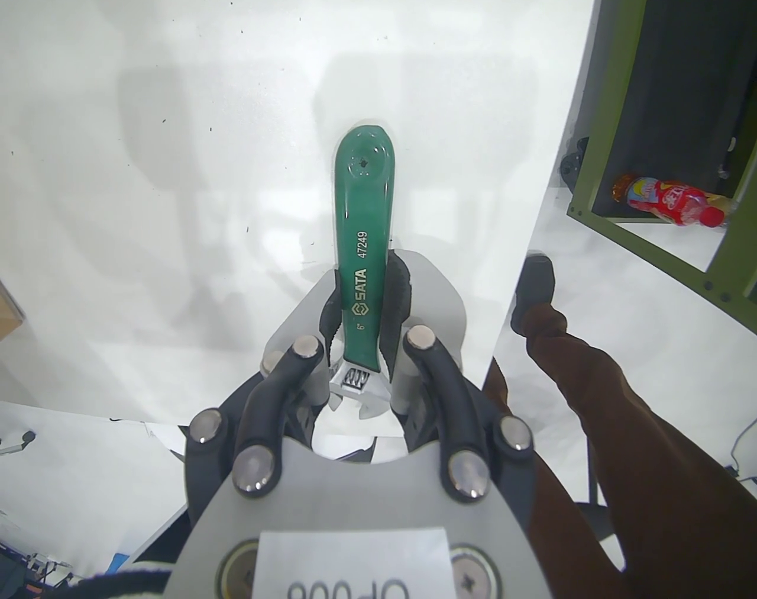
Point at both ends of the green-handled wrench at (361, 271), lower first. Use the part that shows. (359, 417) and (363, 125)
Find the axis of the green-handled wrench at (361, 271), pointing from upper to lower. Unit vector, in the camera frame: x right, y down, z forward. (-0.04, 0.87, 0.49)
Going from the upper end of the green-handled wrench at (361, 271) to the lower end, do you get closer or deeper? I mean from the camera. deeper
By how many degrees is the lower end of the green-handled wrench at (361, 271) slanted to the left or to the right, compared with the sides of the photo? 1 degree left
